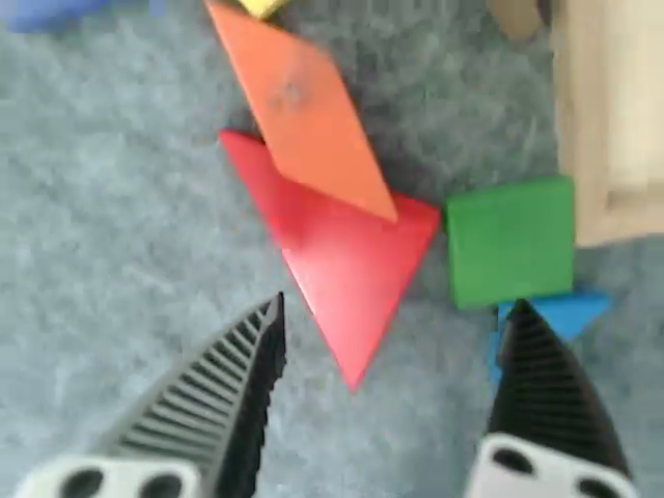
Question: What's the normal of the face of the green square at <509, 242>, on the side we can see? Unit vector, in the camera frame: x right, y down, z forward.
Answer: (-0.02, 0.32, -0.95)

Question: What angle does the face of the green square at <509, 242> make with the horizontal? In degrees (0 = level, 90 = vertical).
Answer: 2°

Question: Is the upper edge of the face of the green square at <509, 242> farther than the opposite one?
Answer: no

